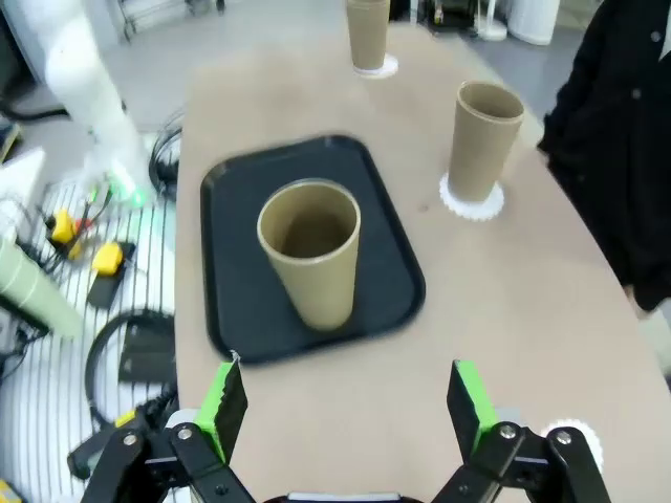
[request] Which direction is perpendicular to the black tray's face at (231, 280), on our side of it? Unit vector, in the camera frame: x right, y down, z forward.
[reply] (-0.07, -0.55, -0.83)
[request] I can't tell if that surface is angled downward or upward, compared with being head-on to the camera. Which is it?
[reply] upward
